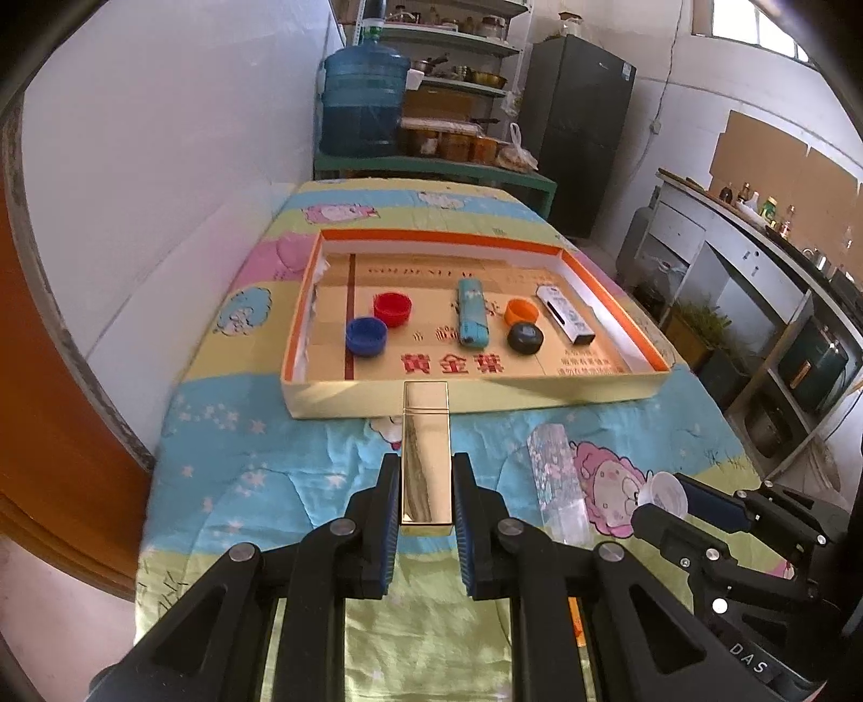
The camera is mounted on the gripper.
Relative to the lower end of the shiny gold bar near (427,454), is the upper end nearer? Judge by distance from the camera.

no

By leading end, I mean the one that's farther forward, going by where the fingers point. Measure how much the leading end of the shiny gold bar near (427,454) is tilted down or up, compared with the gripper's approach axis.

40° up

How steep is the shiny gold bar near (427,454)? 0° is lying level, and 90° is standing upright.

9°

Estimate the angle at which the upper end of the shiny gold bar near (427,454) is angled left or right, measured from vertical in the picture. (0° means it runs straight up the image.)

0°

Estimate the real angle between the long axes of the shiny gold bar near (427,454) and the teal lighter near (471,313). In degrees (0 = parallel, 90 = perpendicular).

4°

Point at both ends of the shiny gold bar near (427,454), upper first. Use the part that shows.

(427,381) and (426,526)

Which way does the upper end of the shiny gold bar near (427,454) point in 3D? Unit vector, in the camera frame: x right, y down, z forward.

(0.00, -0.77, 0.64)

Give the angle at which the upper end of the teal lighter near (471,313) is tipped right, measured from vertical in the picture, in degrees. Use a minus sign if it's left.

-4

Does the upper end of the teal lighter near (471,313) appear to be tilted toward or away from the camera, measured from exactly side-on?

away from the camera

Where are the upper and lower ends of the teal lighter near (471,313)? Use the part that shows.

(468,276) and (474,350)

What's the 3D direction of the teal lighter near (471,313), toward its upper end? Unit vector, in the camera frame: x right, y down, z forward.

(0.04, -0.73, 0.68)

